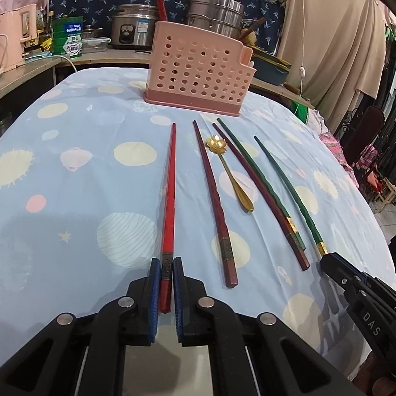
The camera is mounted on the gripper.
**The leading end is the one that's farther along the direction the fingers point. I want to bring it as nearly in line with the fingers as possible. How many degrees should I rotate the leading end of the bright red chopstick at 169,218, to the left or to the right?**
turn it to the left by 3 degrees

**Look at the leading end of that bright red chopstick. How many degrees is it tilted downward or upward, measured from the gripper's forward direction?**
upward by 35 degrees

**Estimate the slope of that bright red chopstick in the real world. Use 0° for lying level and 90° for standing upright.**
2 degrees

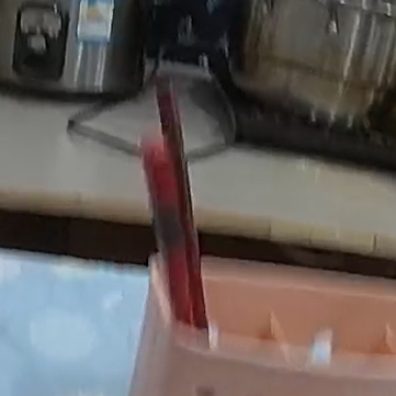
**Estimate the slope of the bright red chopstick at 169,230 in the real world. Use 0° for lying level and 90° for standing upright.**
68 degrees

